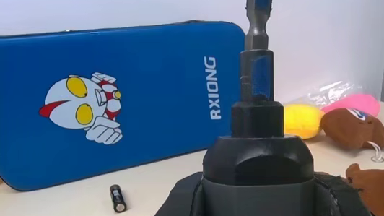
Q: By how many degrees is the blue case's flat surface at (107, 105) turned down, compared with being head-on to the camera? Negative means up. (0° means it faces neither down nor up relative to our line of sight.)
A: 8
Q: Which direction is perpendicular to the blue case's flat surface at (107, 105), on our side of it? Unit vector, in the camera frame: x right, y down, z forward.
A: (0.31, 0.15, -0.94)
